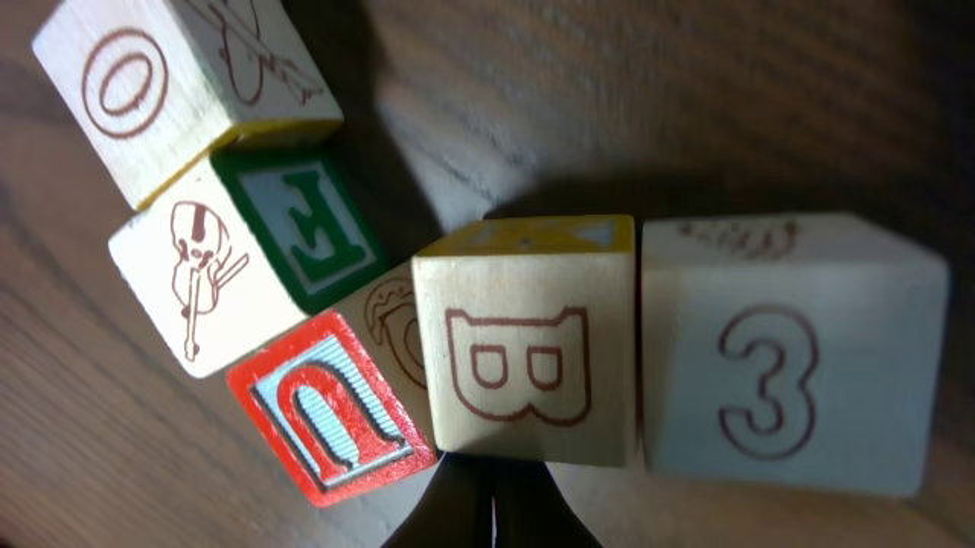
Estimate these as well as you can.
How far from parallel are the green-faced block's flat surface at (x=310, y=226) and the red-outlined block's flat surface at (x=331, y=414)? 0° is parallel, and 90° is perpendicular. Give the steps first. Normal (right, down, forward): x=0.75, y=-0.38, z=-0.54
Other normal: x=-0.29, y=0.25, z=-0.92
Result: 79 deg
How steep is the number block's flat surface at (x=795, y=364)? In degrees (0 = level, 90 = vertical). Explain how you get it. Normal (right, down, forward): x=-0.28, y=0.27, z=-0.92
Up: x=-0.29, y=0.28, z=-0.92
Result: 1 deg
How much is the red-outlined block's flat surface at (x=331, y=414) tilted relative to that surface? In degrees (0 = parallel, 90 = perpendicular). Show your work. Normal (right, down, forward): x=-0.29, y=0.25, z=-0.92
Other normal: x=-0.28, y=0.27, z=-0.92
Result: 1 deg
